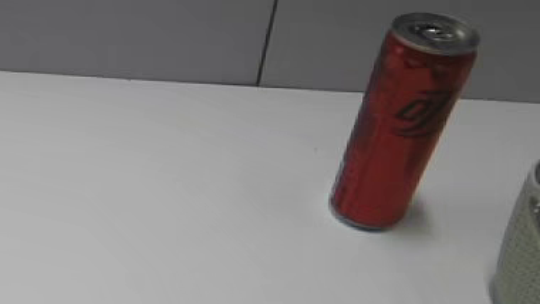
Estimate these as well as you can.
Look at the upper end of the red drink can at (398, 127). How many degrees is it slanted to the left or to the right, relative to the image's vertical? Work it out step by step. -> Ends: upper (445, 16); lower (355, 226)
Result: 23 degrees to the right.
